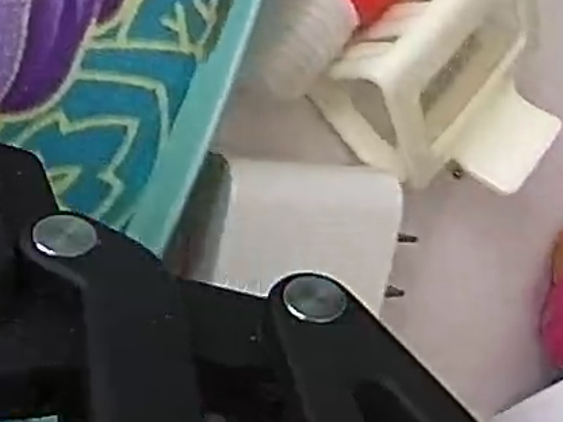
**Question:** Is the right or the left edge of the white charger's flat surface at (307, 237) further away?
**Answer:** Right

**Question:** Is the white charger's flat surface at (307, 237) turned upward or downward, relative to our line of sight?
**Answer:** Down

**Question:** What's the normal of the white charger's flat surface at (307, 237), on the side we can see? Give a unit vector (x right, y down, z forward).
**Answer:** x=0.52, y=0.15, z=-0.84

